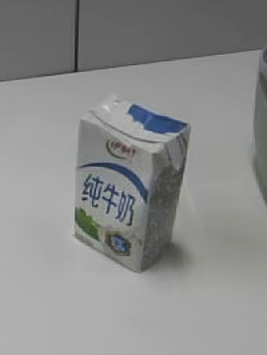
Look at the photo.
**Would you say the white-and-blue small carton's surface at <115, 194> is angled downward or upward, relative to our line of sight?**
downward

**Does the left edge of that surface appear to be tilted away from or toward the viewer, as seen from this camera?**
away from the viewer

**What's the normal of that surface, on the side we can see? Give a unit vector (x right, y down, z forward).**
(-0.60, 0.46, -0.65)

